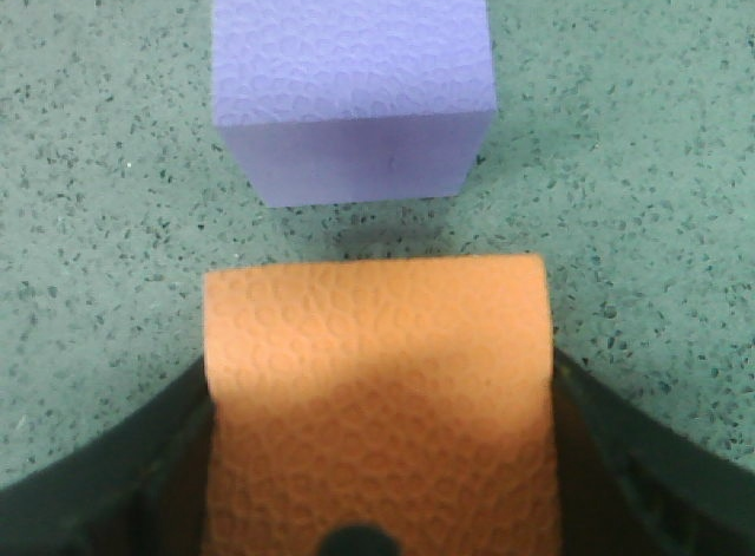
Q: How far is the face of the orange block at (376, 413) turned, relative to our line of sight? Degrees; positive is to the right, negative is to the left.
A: 4
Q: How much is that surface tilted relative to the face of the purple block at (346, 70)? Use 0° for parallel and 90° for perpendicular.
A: 5°
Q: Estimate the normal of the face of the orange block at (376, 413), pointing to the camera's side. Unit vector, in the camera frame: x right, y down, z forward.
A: [0.07, -0.13, -0.99]
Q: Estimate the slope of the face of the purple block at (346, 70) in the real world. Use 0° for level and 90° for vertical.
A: 1°
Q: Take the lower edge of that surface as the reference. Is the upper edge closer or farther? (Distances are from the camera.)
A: farther
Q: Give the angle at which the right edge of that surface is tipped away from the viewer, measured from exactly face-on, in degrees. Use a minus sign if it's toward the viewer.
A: -4
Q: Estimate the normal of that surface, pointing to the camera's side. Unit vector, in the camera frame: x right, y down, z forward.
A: [-0.01, -0.16, -0.99]
